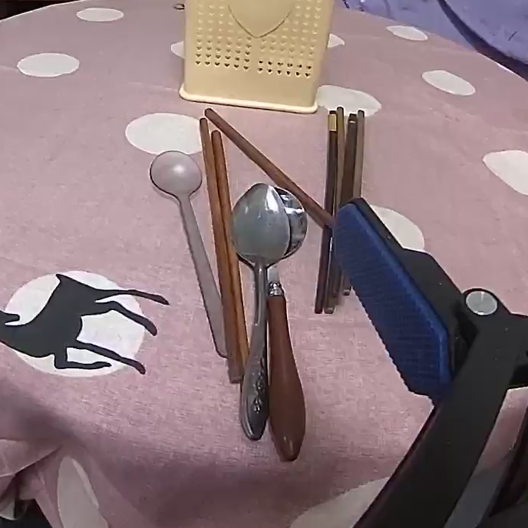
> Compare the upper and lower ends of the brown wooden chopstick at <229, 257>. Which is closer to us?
Lower
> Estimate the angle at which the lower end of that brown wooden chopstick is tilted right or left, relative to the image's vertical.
5° right
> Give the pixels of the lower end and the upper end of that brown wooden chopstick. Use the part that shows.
<238, 383> and <217, 130>
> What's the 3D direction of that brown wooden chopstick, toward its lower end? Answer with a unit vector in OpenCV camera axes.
x=0.13, y=0.72, z=-0.68
